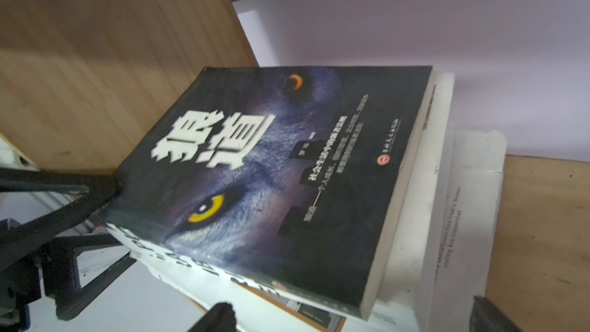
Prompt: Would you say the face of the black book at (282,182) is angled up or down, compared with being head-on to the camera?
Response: Up.

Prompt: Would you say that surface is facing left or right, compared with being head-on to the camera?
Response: Left.

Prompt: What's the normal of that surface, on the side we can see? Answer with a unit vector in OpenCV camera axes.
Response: (-0.40, -0.59, -0.70)

